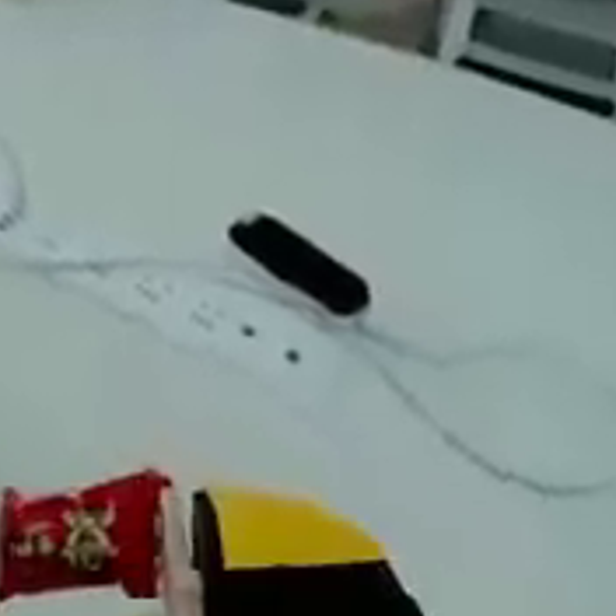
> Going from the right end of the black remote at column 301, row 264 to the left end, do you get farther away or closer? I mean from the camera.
farther away
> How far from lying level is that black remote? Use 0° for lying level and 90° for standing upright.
0°
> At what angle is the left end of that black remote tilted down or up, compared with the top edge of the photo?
35° up
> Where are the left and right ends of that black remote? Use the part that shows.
column 235, row 219 and column 366, row 310
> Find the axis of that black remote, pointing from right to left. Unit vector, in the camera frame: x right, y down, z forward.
[-0.73, -0.54, 0.42]
